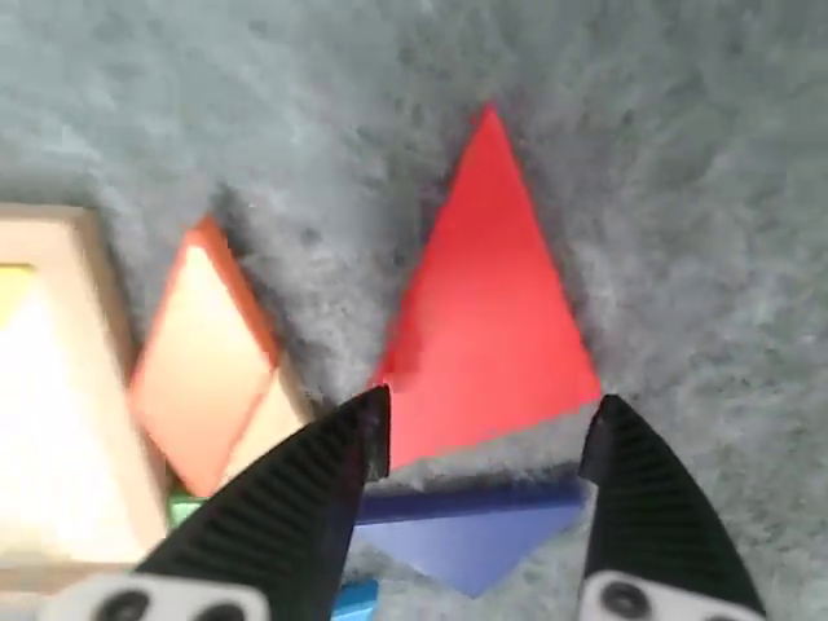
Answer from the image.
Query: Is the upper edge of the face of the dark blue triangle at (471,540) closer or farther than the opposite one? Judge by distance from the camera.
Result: closer
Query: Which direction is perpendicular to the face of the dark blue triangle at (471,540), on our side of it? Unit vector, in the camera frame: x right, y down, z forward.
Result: (-0.03, 0.54, -0.84)
